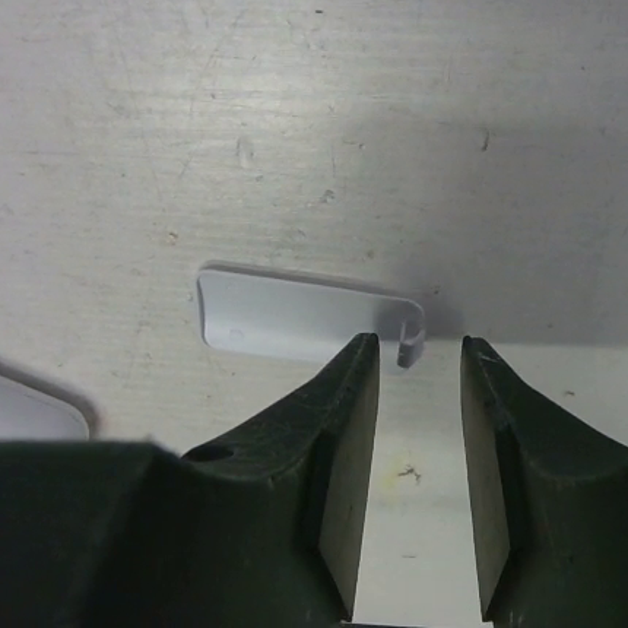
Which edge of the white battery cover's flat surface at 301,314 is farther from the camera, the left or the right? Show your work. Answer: Normal (right, down, forward): (-0.20, 0.61, -0.77)
Result: The left edge
